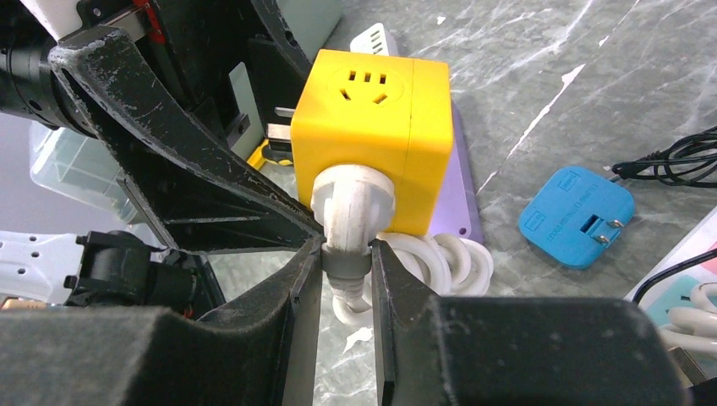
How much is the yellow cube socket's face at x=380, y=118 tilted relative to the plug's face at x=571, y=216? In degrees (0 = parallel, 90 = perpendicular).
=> 40°
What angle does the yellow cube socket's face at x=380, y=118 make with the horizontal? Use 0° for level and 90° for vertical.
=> 39°
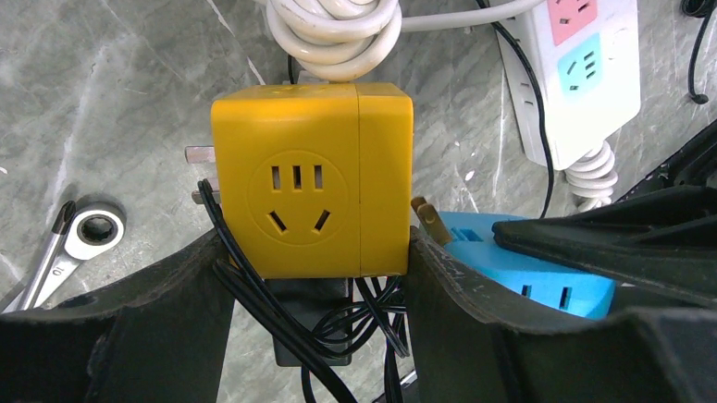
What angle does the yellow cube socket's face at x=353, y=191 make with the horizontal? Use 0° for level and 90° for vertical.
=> 24°
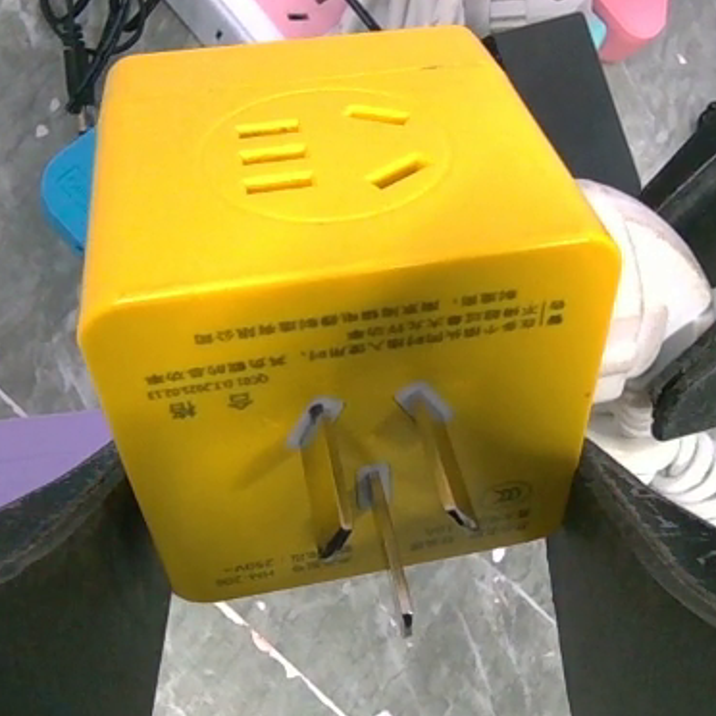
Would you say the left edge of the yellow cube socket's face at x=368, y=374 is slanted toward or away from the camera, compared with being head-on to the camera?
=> toward the camera
